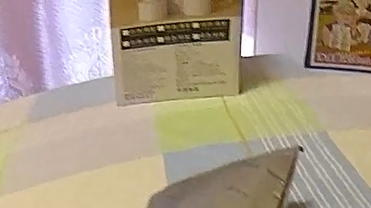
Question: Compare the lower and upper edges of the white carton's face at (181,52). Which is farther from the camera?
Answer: the lower edge

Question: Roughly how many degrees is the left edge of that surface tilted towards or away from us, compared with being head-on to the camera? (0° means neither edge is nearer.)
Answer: 4 degrees away from us

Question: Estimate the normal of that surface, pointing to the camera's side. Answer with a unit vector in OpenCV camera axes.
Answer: x=-0.05, y=0.33, z=-0.94

